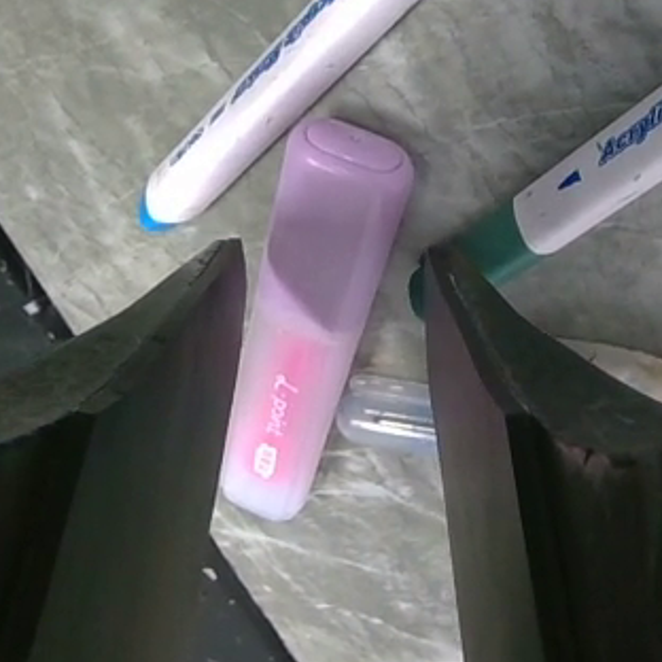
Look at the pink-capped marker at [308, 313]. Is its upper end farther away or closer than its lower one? closer
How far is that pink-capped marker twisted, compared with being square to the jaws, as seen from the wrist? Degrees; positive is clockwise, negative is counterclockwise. 13
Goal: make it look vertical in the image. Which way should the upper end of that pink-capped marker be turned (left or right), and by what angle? turn it left by 15°
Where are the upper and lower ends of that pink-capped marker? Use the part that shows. [358, 127] and [253, 514]
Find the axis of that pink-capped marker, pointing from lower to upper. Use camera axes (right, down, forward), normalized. (0.20, -0.65, -0.73)
